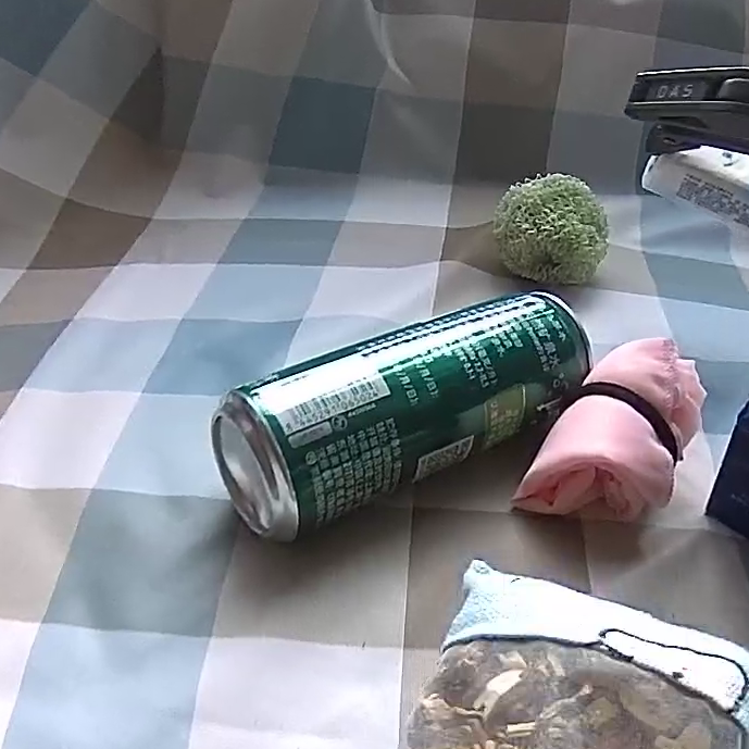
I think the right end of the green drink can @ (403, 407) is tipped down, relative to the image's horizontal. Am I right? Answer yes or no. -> No.
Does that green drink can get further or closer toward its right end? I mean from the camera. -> Further.
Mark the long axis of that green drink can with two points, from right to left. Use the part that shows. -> (583, 329) and (227, 494)
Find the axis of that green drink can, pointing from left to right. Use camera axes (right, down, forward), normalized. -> [0.81, -0.35, 0.47]
